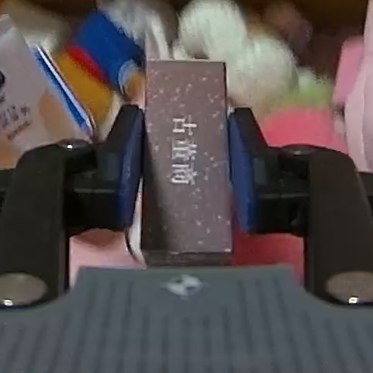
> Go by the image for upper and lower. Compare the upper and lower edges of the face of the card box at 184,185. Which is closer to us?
lower
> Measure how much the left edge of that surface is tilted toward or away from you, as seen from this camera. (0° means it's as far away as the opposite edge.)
2° away
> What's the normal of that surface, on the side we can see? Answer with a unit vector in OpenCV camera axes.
x=-0.04, y=-0.35, z=-0.94
